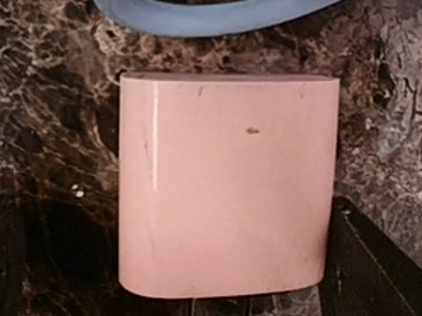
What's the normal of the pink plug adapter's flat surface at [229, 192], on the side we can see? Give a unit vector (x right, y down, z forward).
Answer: [0.17, 0.24, -0.96]
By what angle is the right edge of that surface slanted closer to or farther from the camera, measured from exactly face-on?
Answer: 13 degrees farther from the camera.
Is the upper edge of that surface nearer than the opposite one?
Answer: Yes.
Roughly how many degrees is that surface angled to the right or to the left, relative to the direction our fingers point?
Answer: 7 degrees to the right.
